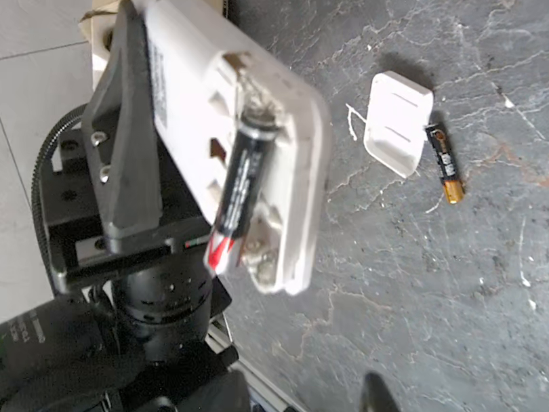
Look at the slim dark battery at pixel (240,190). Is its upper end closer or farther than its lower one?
Closer
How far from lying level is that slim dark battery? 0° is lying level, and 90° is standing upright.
13°
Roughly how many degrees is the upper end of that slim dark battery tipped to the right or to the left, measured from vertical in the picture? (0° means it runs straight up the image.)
14° right
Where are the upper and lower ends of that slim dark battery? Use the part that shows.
(260,111) and (219,273)
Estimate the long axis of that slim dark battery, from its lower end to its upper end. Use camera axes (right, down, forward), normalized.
x=0.25, y=-0.78, z=-0.57
